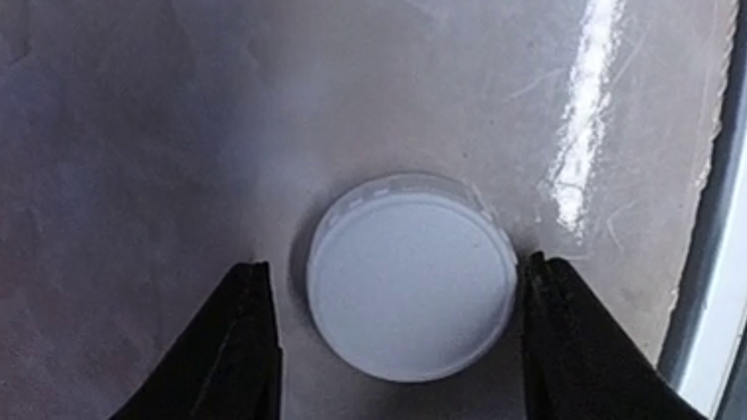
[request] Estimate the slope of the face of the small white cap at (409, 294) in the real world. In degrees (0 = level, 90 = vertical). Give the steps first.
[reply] Normal (right, down, forward): (0.03, 0.23, -0.97)
Up: (-0.04, 0.25, -0.97)
Result: 4°
